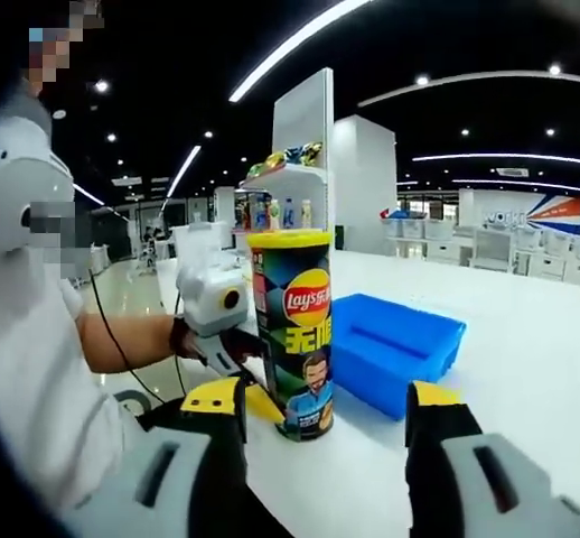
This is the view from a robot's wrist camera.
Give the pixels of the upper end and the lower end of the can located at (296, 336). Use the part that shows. (288, 231) and (310, 439)
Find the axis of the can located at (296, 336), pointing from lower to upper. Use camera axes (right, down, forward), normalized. [-0.07, -0.98, -0.19]
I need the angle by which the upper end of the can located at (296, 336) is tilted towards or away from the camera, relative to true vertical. 0°
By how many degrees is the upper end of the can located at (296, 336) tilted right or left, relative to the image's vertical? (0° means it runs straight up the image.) 6° left
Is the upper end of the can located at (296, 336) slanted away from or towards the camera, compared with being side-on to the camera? towards the camera
